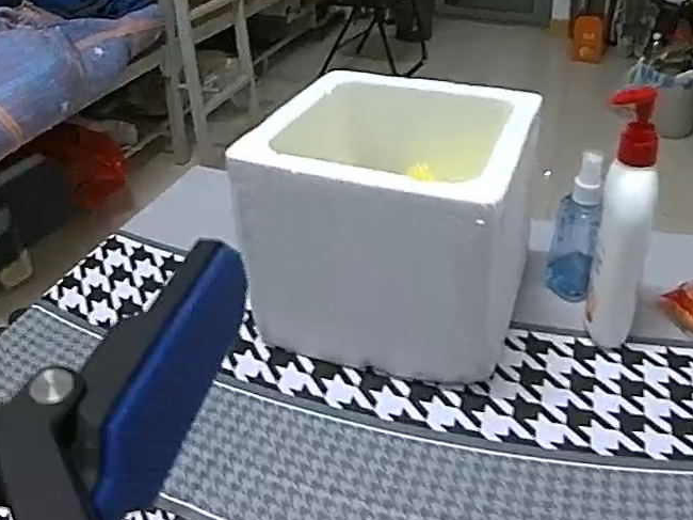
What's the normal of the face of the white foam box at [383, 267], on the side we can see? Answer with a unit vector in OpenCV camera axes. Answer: (-0.38, 0.58, -0.72)
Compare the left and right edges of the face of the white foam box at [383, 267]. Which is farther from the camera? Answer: left
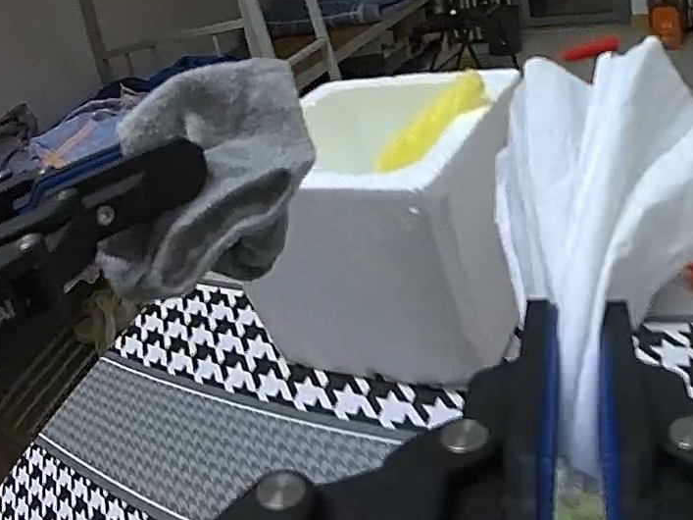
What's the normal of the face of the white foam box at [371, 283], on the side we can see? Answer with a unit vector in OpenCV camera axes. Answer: (-0.46, 0.63, -0.63)
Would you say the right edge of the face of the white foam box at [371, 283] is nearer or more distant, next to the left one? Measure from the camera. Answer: nearer
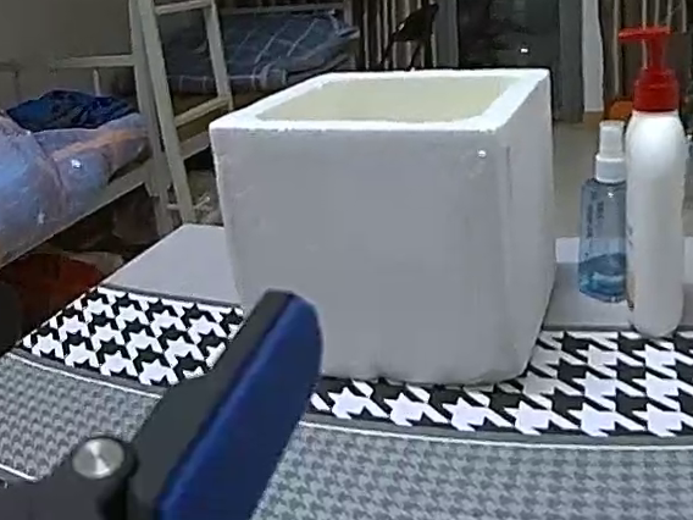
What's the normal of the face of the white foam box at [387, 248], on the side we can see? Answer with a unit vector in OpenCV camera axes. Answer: (-0.38, 0.43, -0.82)
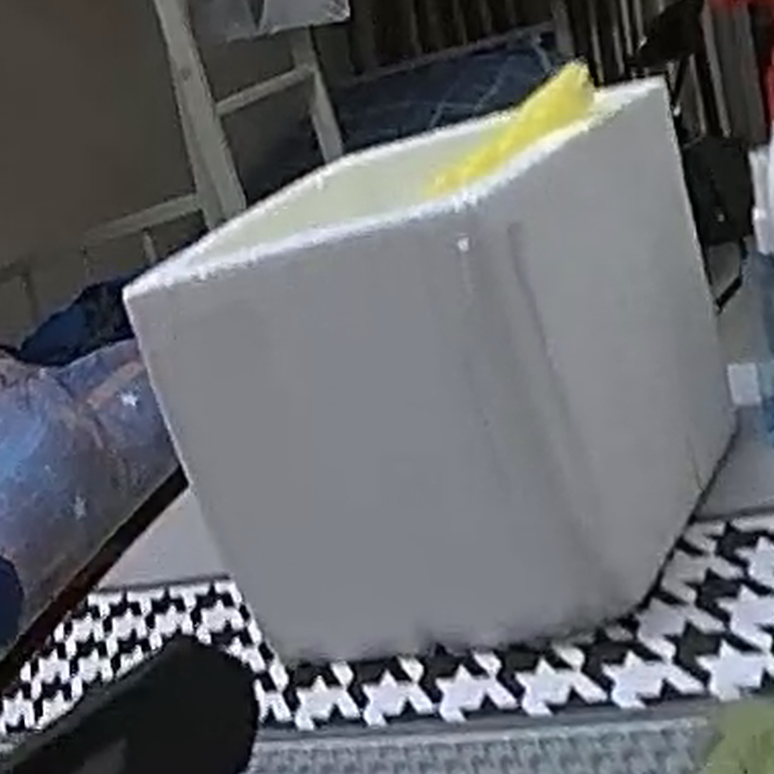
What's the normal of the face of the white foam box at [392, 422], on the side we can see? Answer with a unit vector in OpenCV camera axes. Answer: (-0.47, 0.45, -0.76)
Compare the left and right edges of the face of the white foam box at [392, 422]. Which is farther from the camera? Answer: left
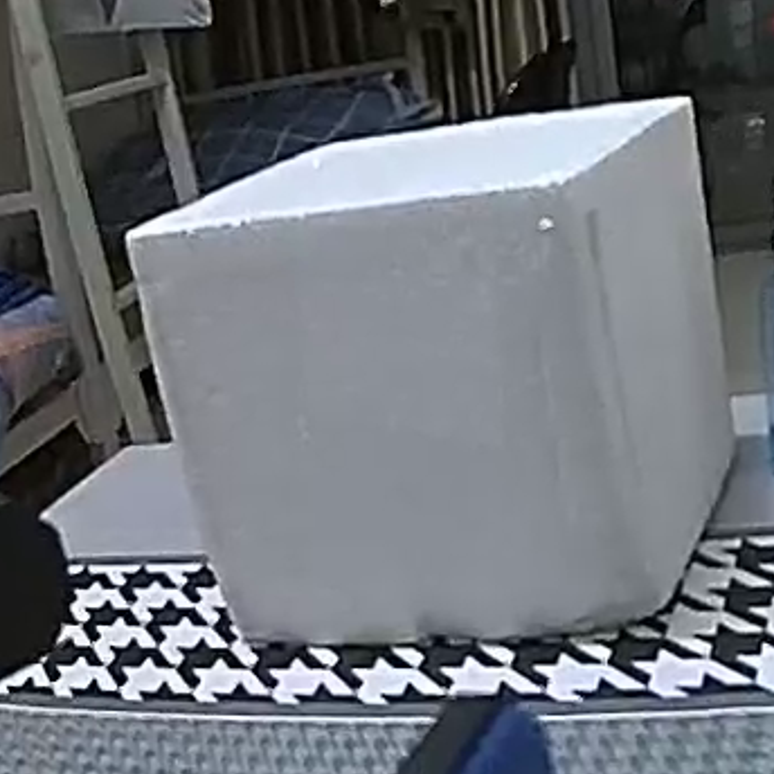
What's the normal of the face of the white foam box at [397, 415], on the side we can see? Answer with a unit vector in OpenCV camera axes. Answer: (-0.39, 0.37, -0.84)
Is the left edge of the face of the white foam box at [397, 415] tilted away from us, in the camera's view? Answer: yes
